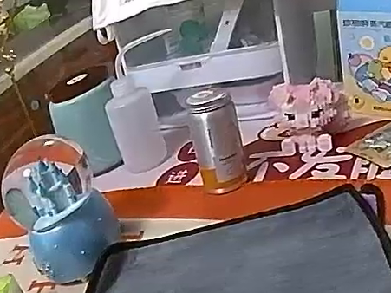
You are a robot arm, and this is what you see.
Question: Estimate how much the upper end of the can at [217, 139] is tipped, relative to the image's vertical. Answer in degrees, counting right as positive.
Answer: -12

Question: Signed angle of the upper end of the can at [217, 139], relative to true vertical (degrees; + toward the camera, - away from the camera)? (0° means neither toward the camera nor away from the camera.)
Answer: -7

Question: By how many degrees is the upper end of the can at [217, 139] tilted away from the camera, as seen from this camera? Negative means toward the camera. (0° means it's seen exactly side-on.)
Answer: -18

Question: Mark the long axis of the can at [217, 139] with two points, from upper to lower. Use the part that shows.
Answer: [206, 88] and [228, 190]

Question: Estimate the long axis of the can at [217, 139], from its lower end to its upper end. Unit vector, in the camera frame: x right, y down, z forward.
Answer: x=-0.25, y=-0.92, z=-0.30

